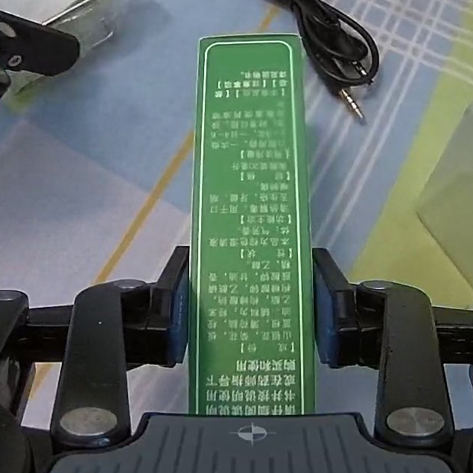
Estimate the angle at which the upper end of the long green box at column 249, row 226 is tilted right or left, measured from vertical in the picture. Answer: 1° left.
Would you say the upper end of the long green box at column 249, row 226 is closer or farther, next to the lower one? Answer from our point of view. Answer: Farther.
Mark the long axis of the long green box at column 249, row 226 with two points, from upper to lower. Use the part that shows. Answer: column 246, row 35 and column 253, row 415
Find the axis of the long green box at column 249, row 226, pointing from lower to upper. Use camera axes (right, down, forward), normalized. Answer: (-0.01, -0.96, 0.27)
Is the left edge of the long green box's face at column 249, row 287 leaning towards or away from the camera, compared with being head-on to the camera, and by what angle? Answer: 2° away from the camera.
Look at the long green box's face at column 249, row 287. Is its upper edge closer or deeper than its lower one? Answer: Deeper.
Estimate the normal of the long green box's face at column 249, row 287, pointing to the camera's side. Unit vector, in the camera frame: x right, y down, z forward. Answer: (-0.06, -0.25, -0.97)
